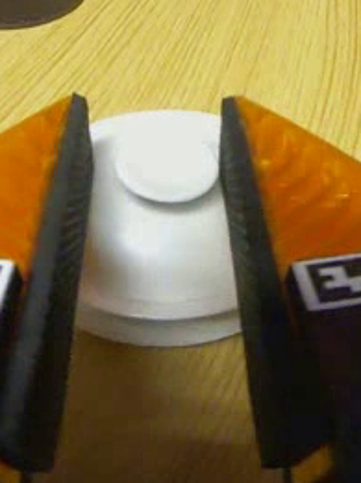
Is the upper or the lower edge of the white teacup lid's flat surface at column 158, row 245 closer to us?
Lower.
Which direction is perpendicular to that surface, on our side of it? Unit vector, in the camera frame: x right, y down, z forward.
x=0.01, y=-0.15, z=-0.99
